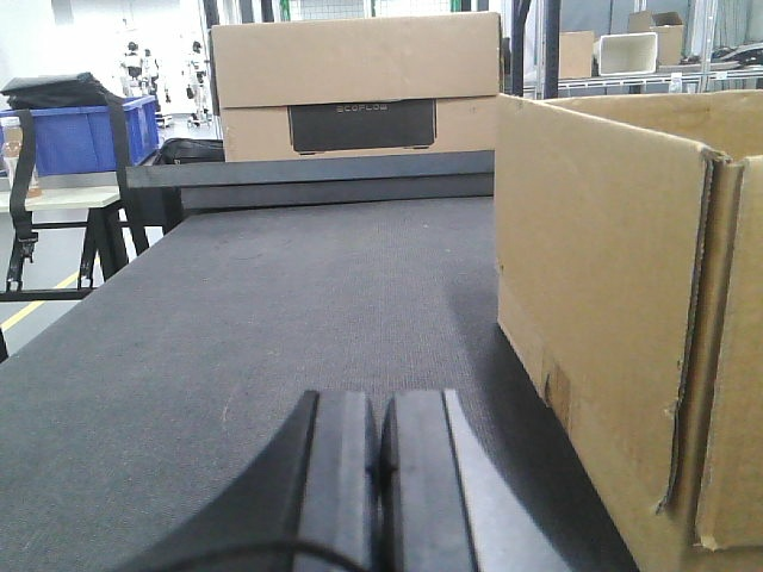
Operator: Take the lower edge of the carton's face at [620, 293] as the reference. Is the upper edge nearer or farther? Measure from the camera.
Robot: Nearer.
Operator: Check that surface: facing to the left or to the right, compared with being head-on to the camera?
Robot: Left.
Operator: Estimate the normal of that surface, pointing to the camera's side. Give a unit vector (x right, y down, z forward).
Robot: x=-1.00, y=0.10, z=-0.02
